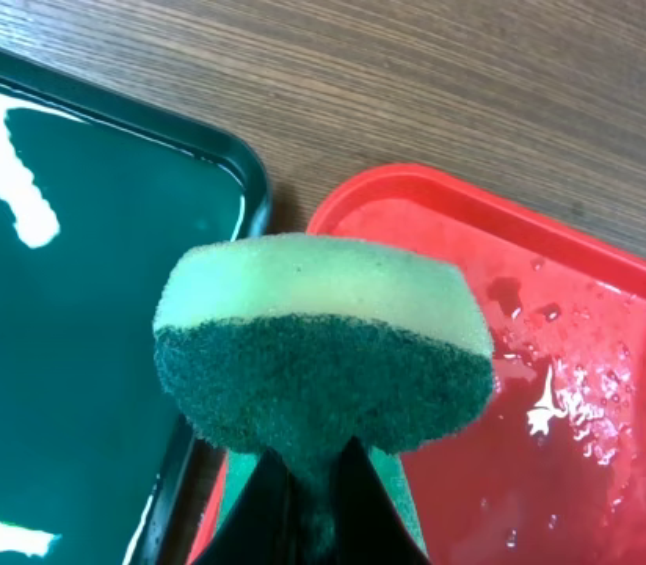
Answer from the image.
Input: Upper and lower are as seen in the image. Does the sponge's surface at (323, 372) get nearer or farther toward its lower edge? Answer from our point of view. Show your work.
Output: Normal (right, down, forward): x=0.07, y=0.37, z=-0.93
Result: Farther.
